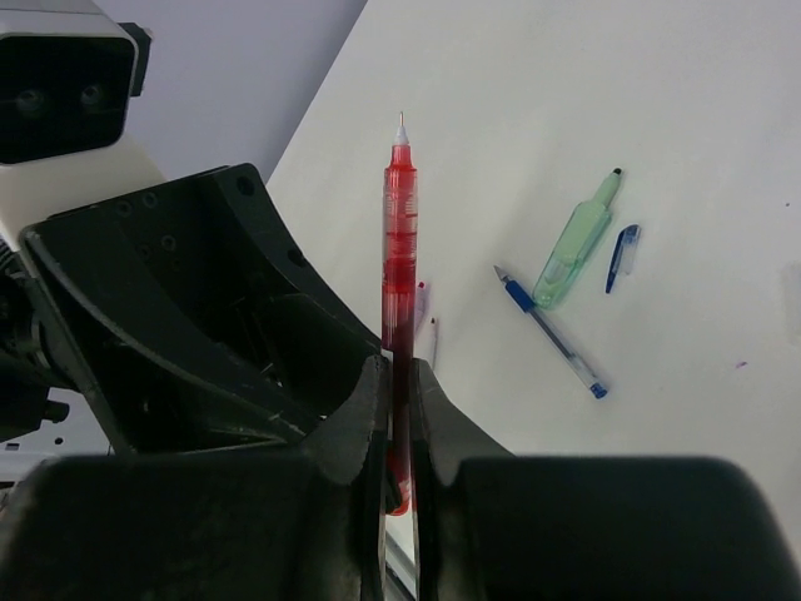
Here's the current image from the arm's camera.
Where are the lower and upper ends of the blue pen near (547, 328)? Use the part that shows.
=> (604, 396) and (494, 265)
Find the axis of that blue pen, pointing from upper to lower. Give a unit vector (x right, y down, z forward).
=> (0.42, 0.67, -0.61)
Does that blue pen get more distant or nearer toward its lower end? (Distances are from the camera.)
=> Nearer.
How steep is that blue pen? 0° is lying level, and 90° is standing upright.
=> 2°.
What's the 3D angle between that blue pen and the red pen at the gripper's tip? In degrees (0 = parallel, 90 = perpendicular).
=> 59°.
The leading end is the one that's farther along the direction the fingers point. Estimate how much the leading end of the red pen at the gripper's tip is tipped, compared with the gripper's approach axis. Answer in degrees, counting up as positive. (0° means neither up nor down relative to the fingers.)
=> 54
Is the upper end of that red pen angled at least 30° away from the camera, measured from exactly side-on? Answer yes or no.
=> No.
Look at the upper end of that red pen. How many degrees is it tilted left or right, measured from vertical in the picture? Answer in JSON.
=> {"direction": "none", "degrees": 0}
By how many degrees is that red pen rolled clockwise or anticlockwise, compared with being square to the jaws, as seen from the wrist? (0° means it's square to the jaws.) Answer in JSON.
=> {"direction": "clockwise", "degrees": 1}
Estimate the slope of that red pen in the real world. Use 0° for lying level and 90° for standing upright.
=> 28°.
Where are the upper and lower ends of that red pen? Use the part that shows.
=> (400, 113) and (400, 515)
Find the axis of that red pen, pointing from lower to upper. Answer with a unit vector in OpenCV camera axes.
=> (0.00, -0.97, -0.23)
